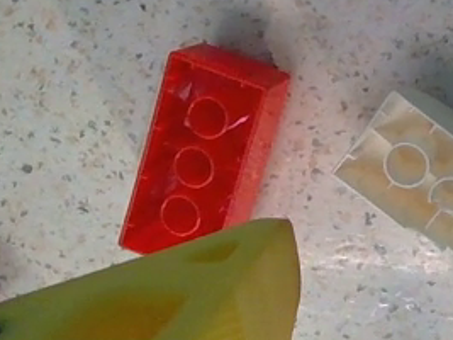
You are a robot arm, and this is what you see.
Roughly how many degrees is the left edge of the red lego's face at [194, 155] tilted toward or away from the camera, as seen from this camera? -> 29° away from the camera.
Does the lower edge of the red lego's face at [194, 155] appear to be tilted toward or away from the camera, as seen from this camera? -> Away from the camera.
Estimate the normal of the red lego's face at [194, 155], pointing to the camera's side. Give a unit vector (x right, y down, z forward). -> x=-0.43, y=0.29, z=-0.85
